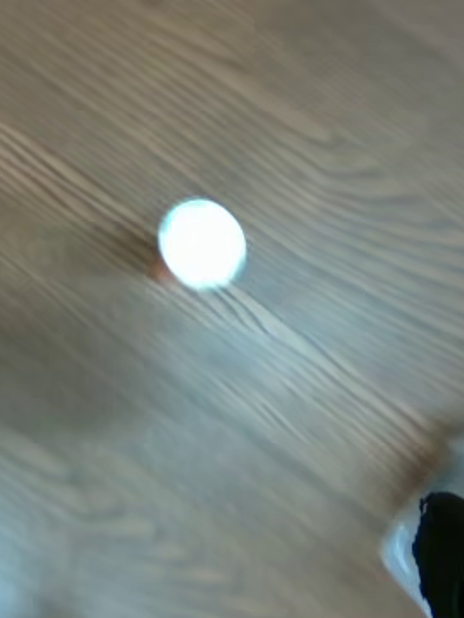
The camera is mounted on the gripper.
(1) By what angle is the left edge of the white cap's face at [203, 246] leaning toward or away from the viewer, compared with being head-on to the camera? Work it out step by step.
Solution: Normal (right, down, forward): x=0.27, y=0.10, z=-0.96
Result: Toward by 13°.
